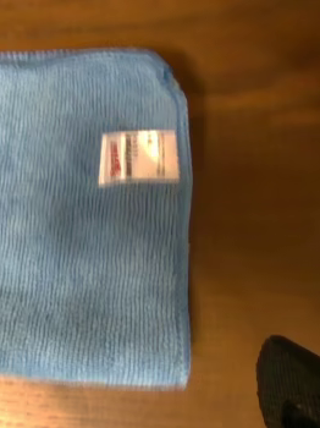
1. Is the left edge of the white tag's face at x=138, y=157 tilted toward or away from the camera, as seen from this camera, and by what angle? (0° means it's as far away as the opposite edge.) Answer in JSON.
{"direction": "away", "degrees": 8}
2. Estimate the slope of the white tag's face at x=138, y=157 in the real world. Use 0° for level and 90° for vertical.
12 deg
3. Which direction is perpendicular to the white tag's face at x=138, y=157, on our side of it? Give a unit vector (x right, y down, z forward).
(-0.08, -0.01, -1.00)
